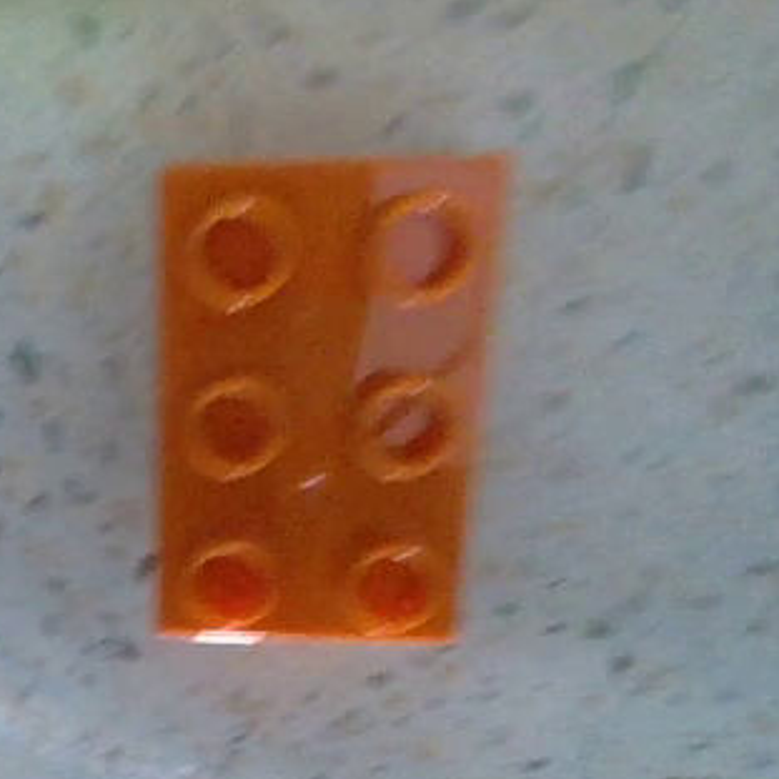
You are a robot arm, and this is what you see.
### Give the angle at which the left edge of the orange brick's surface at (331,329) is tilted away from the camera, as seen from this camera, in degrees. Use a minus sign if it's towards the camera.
-7

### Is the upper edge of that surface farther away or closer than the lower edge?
Closer

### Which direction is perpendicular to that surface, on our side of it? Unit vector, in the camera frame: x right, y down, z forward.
(0.17, 0.20, -0.97)

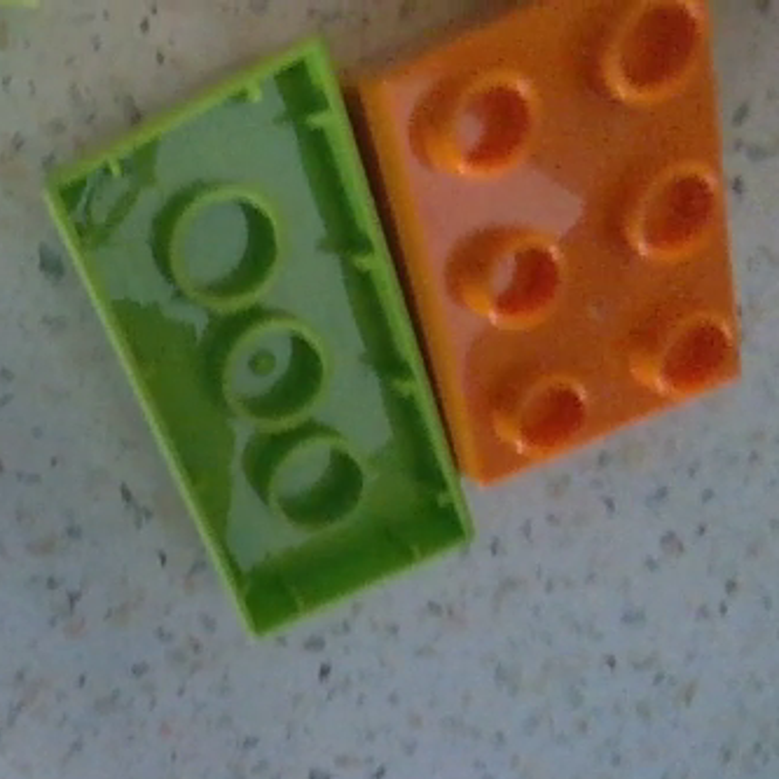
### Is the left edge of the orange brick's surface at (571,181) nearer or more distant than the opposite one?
Nearer

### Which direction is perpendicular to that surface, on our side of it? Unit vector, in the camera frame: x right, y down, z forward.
(0.36, 0.28, -0.89)

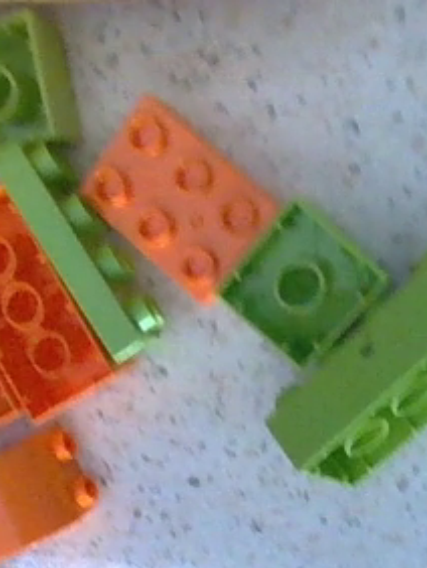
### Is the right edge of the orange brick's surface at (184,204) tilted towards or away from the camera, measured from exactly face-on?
Towards the camera

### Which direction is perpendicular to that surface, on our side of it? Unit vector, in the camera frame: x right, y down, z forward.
(-0.18, 0.03, -0.98)

